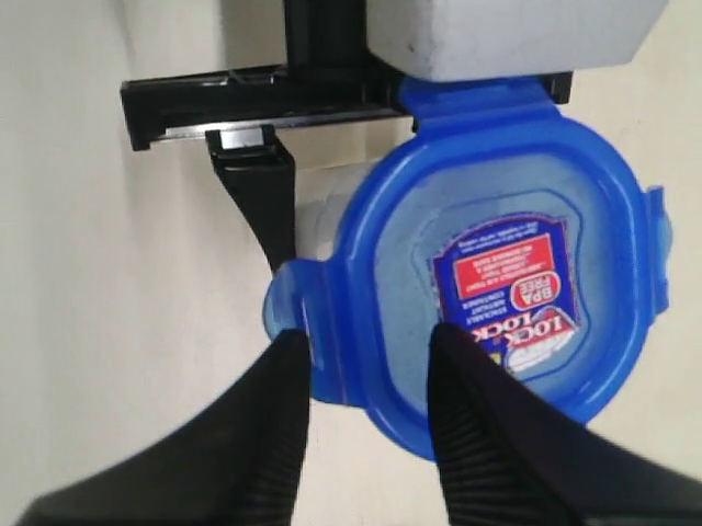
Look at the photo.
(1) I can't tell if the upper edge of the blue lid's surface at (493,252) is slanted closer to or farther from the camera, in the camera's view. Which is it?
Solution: Closer.
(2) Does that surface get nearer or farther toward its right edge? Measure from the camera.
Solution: Farther.
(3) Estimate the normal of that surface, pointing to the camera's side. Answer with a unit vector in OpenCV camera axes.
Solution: (0.28, 0.18, -0.94)
